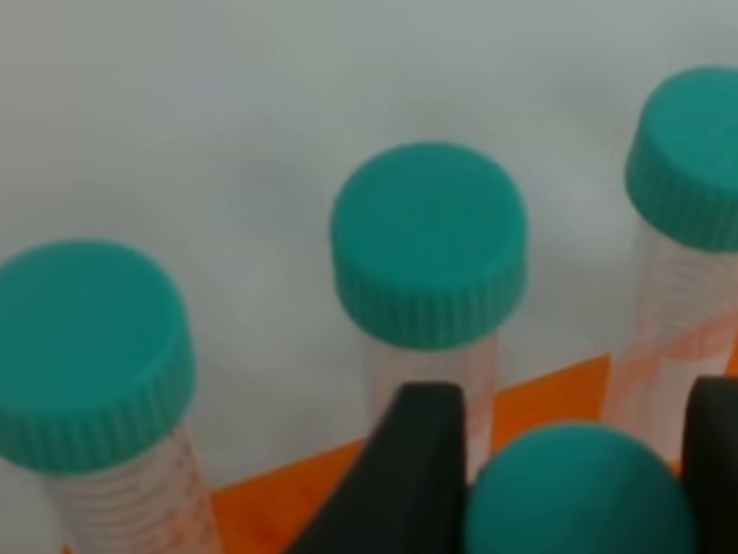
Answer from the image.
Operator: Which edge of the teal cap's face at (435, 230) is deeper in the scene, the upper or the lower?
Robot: upper
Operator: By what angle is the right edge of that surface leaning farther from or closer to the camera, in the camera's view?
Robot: closer by 2 degrees
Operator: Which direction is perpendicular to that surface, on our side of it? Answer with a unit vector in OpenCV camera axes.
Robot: (-0.07, -0.58, -0.81)
